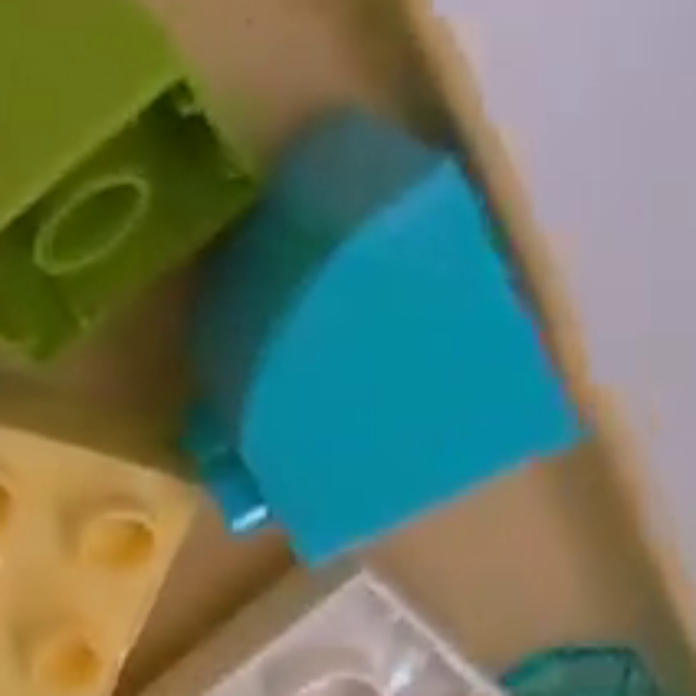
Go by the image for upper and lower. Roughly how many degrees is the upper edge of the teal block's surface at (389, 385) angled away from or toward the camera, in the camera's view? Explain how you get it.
Normal (right, down, forward): (0.28, 0.36, -0.89)
Result: toward by 24 degrees
